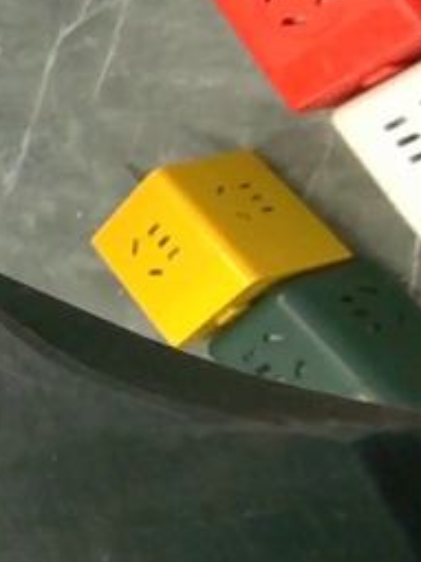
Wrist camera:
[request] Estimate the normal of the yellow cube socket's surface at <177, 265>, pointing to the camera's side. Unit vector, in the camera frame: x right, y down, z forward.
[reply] [-0.63, 0.21, -0.75]
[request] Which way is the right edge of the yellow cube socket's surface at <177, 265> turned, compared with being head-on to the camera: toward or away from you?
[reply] toward me
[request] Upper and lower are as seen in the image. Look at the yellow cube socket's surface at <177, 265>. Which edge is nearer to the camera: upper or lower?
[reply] the upper edge
